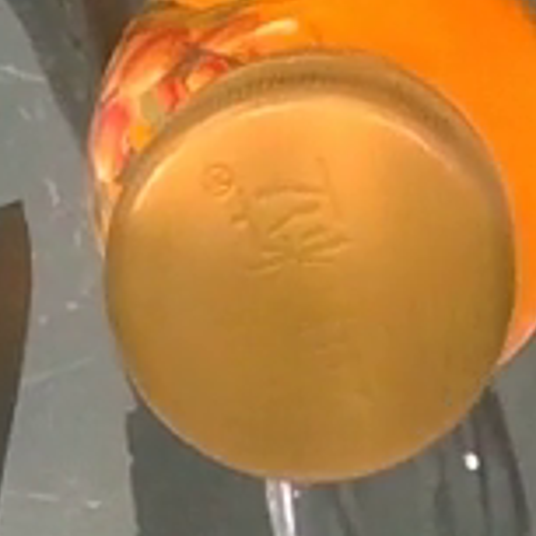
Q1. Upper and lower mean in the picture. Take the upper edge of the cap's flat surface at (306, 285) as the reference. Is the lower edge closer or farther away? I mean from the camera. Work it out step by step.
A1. Normal (right, down, forward): x=-0.08, y=0.25, z=-0.96
Result: Farther away

